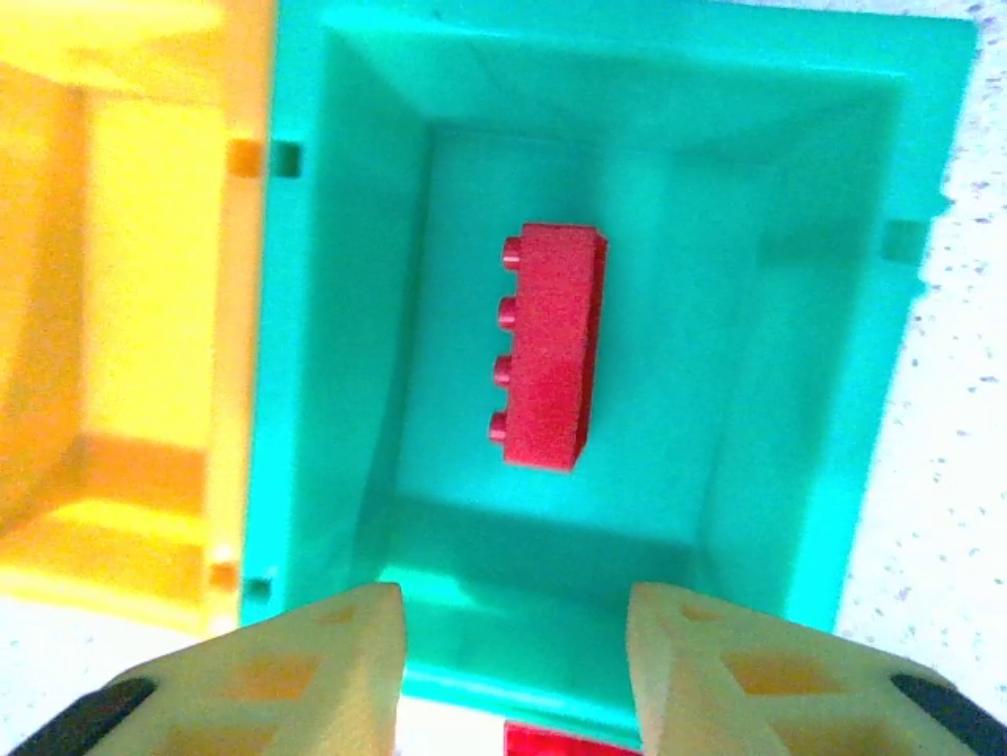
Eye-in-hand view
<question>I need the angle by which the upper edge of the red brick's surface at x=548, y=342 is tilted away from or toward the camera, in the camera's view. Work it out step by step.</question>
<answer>Normal (right, down, forward): x=-0.15, y=0.16, z=-0.97
Result: Toward by 6°</answer>
